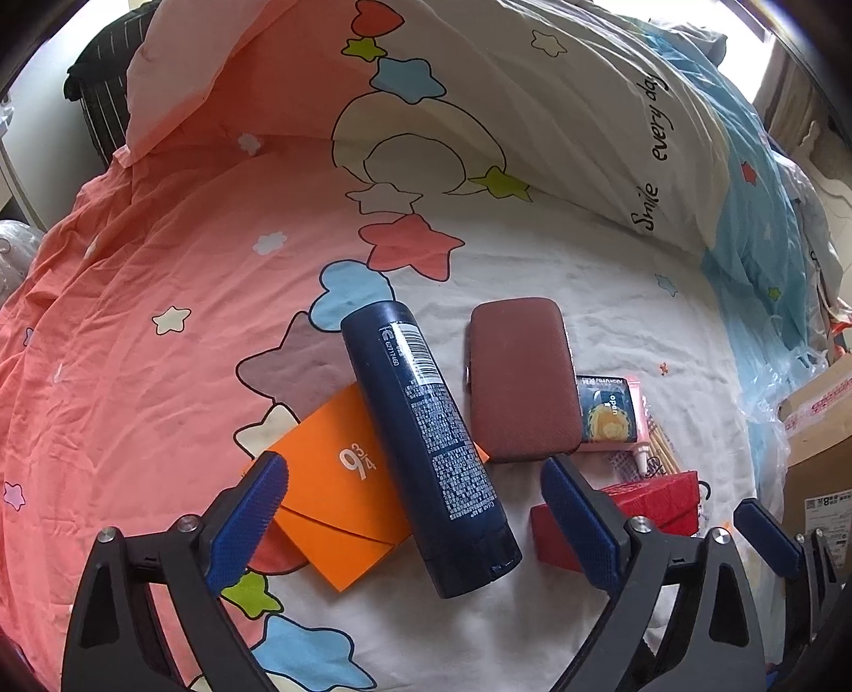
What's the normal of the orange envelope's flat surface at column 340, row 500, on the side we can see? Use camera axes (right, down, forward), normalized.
(0.13, -0.49, -0.86)

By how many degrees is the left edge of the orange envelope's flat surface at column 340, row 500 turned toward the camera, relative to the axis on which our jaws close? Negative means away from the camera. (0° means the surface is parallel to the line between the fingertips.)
5

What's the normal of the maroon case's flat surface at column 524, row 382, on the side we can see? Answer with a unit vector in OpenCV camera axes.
(-0.24, -0.55, -0.80)

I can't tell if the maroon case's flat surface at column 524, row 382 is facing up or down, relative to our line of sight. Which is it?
Up.

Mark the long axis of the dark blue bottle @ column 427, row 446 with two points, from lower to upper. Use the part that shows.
column 485, row 585 and column 371, row 304

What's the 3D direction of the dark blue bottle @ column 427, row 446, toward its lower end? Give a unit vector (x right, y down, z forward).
(0.37, 0.83, -0.42)

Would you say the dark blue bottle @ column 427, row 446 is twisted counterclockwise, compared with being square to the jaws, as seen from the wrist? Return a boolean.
True

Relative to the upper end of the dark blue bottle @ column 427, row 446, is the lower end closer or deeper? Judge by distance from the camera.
Closer.

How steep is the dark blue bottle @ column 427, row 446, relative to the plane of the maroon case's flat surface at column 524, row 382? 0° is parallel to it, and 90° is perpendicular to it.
12°.

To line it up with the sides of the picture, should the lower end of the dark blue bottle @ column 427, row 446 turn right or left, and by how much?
Turn it left by 22°.

